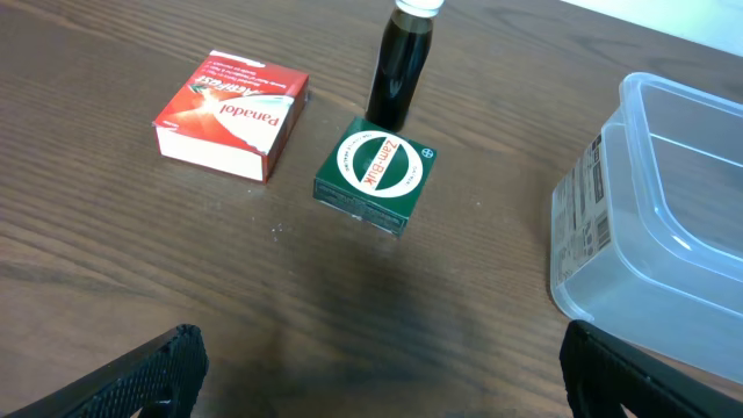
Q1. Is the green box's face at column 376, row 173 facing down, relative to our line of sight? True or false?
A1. false

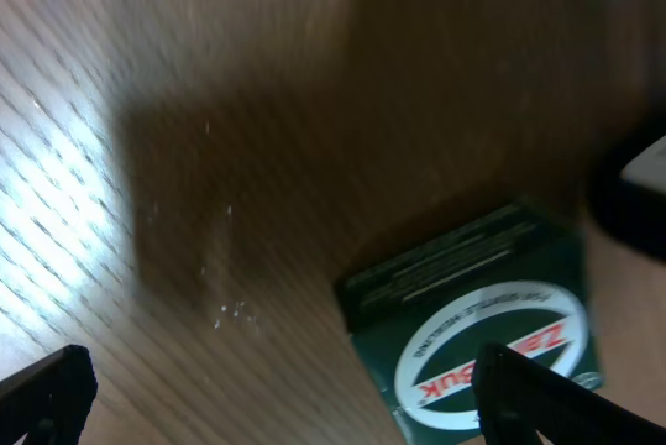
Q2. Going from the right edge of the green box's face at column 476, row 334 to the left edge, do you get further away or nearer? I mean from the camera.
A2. nearer

